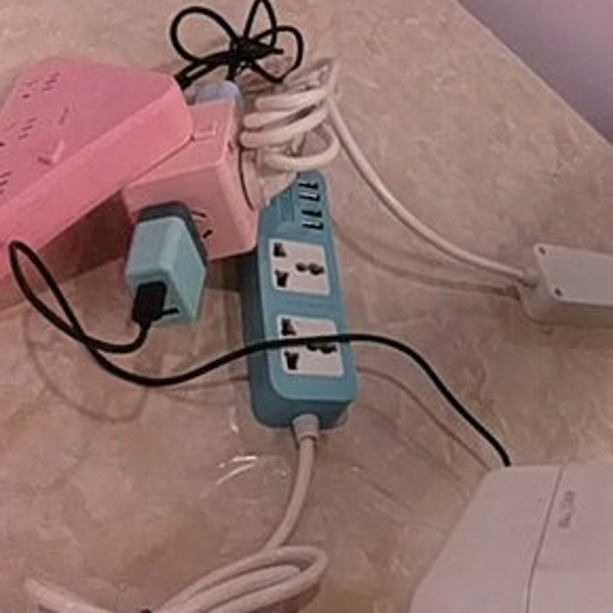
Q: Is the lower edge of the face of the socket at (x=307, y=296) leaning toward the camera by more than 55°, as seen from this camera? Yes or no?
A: No
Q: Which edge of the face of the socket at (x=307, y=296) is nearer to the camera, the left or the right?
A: The left edge
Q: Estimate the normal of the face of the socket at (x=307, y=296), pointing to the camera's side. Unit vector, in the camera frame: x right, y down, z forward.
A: x=0.33, y=-0.55, z=-0.77
